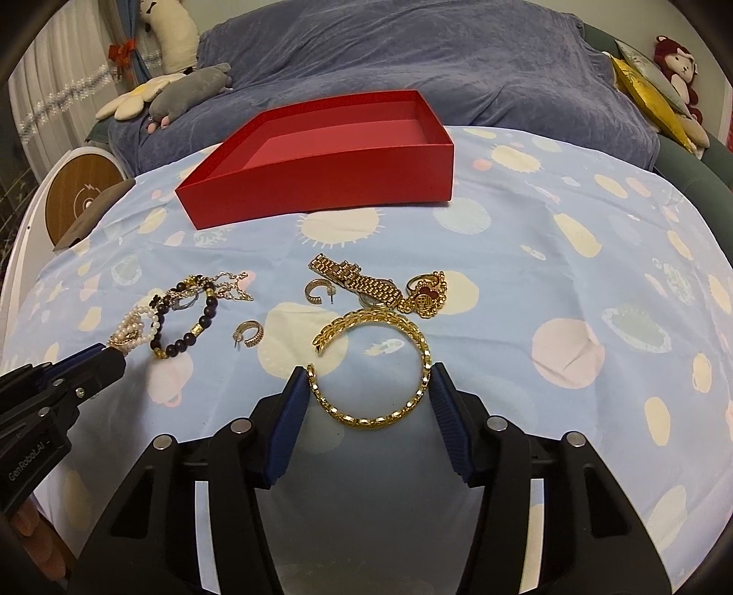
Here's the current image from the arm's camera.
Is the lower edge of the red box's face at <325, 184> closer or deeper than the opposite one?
deeper
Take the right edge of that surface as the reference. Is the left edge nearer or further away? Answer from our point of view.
further away
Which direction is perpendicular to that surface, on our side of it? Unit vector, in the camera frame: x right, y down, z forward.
x=-0.09, y=0.80, z=-0.60
